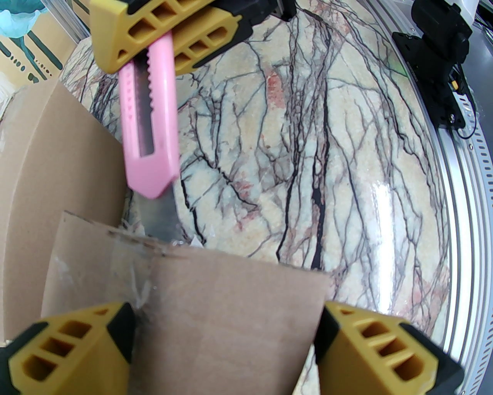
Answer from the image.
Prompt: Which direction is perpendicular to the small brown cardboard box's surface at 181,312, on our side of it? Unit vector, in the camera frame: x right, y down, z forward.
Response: (-0.19, -0.30, -0.93)

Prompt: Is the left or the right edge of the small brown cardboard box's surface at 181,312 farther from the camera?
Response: left

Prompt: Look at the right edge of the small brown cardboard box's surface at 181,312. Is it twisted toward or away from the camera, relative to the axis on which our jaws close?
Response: toward

